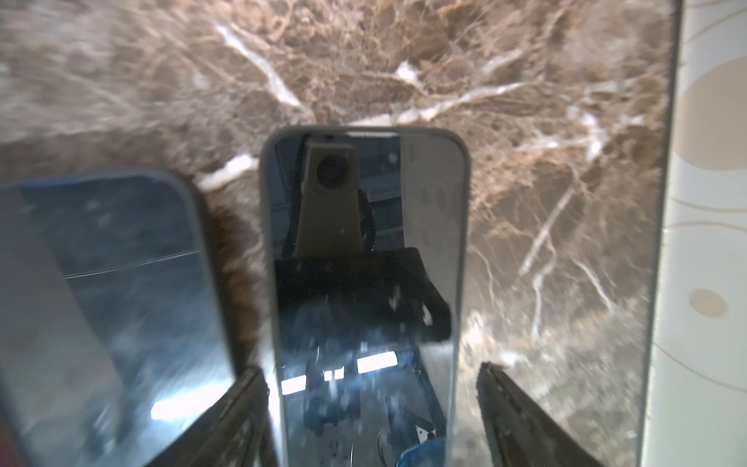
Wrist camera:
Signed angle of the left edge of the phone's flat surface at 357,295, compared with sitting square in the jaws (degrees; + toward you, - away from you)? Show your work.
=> Normal (right, down, forward): x=0.18, y=0.19, z=-0.96
Line between the fingertips: x=1.00, y=0.00, z=0.01
Result: 10
